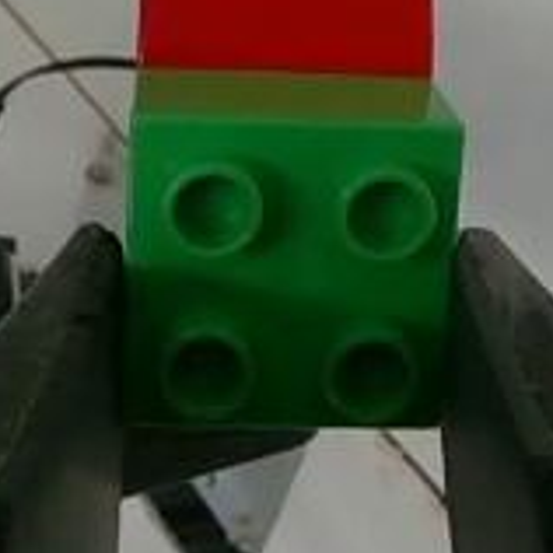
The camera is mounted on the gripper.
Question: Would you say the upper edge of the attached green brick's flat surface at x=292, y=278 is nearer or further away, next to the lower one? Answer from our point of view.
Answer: Nearer

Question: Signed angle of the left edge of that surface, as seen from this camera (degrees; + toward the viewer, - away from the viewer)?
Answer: 1

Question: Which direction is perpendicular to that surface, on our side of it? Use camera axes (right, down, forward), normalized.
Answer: [0.01, 0.24, -0.97]

